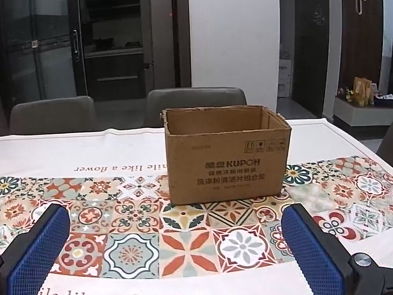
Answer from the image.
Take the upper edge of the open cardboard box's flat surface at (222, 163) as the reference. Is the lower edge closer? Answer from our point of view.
no
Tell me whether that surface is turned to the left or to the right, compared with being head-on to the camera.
right
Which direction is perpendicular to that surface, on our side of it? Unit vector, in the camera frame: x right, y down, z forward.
(0.12, 0.45, -0.88)
